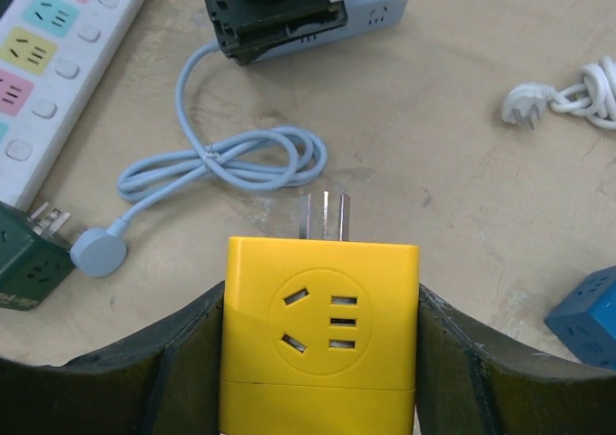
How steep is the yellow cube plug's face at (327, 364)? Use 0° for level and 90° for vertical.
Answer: 12 degrees
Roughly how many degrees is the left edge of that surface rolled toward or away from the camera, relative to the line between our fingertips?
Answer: Toward by 1 degree
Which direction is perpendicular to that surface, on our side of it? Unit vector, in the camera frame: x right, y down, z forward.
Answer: (-0.03, -0.13, -0.99)
